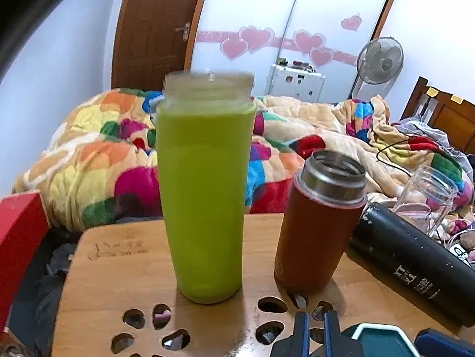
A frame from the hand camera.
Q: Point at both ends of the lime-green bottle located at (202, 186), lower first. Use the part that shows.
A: (214, 303) and (208, 70)
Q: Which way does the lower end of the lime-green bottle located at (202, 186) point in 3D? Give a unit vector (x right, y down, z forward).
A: (-0.04, 0.89, 0.46)
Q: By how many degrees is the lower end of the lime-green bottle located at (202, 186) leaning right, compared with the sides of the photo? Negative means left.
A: 1
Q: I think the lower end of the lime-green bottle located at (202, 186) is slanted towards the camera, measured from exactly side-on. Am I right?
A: No
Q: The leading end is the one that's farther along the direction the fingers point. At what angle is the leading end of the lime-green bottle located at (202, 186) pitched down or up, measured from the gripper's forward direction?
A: Down by 62 degrees
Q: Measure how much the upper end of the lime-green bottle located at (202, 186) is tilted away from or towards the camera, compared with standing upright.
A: Away from the camera by 1 degree
